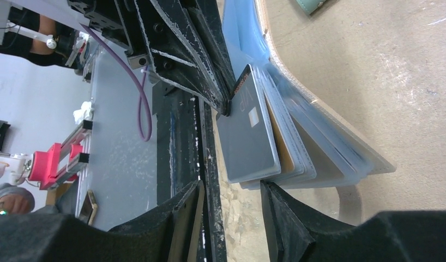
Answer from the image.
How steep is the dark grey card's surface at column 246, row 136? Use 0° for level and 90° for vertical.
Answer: 30°.
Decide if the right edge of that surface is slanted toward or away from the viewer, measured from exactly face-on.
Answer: Toward.
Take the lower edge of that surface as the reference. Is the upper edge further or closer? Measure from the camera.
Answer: Closer.
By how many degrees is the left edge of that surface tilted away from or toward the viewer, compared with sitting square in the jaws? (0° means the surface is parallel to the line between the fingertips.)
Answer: 67° away.
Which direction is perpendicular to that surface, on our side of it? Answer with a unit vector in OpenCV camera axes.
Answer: x=-0.93, y=0.12, z=-0.34
